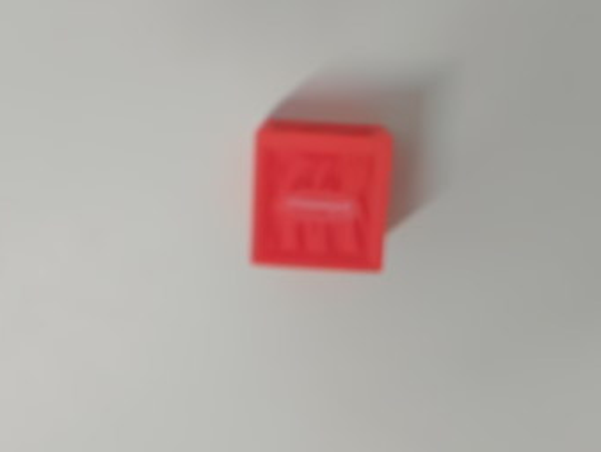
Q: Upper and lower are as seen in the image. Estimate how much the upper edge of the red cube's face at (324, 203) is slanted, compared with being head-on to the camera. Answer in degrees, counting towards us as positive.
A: 6
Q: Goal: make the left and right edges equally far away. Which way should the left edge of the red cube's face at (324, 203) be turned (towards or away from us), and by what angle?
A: Turn it away from us by 2°.
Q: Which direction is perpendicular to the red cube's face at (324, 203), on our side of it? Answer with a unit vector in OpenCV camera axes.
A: x=0.00, y=0.13, z=-0.99
